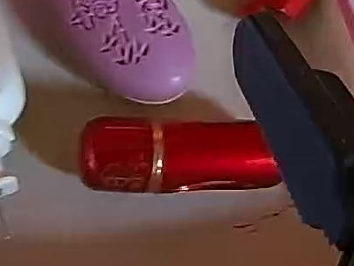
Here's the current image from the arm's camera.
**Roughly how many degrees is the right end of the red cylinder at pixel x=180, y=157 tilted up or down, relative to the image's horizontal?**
1° down

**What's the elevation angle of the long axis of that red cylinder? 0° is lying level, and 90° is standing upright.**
0°

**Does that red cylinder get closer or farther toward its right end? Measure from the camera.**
farther

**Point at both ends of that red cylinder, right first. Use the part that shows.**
x=281, y=156 and x=78, y=152

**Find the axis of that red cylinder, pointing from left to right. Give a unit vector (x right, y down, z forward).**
x=0.97, y=0.05, z=0.23

